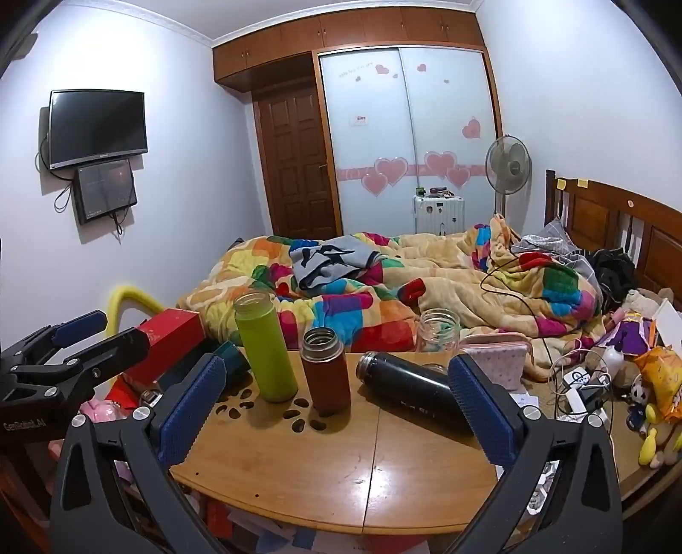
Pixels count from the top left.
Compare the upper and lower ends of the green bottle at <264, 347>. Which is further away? lower
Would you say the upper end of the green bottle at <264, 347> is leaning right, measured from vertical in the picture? no
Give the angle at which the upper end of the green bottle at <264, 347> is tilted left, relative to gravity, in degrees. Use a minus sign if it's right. -1
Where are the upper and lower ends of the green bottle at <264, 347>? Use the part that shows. <249, 292> and <282, 401>
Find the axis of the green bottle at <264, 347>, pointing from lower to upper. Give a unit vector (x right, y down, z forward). (-0.12, -0.94, -0.33)
